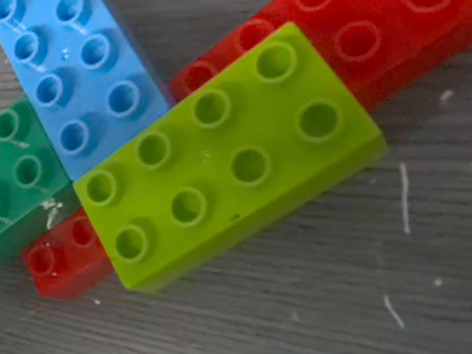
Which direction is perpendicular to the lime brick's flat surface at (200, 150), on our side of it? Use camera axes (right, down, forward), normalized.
(-0.20, -0.16, -0.97)

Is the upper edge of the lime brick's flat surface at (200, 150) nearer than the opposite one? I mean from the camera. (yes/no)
no

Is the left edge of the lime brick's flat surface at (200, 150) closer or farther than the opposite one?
farther

